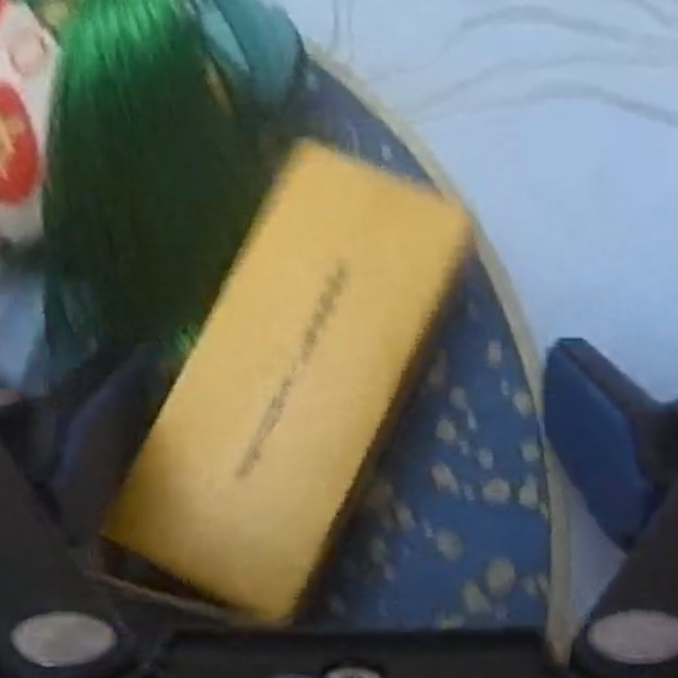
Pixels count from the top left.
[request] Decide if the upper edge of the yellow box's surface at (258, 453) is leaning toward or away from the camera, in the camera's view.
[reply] away from the camera
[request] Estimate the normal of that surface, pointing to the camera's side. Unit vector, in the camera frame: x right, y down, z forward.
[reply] [-0.03, -0.30, -0.95]
